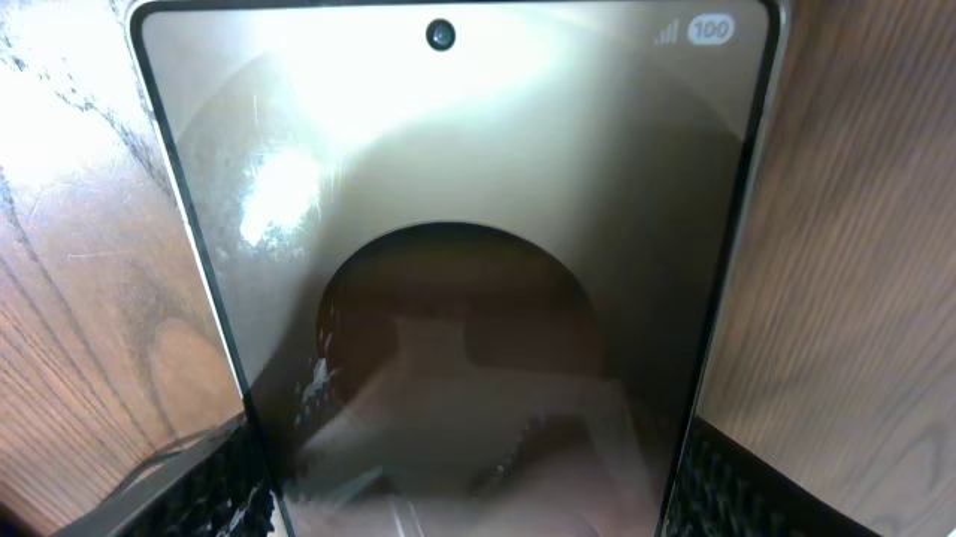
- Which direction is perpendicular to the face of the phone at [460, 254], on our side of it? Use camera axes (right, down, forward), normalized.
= [-0.05, 0.43, -0.90]
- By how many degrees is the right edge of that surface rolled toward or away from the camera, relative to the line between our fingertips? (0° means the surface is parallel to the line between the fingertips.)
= 3° toward the camera.
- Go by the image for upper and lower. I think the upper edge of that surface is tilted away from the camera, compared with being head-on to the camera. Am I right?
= No.
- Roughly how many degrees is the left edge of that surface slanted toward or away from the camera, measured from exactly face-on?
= 5° away from the camera.
